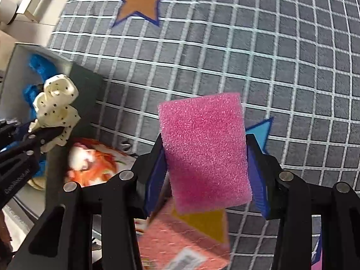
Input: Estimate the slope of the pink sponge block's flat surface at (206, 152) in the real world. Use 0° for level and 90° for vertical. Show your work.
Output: Normal (right, down, forward): x=-0.10, y=0.19, z=-0.98
Up: x=-0.20, y=0.04, z=-0.98
Result: 11 degrees
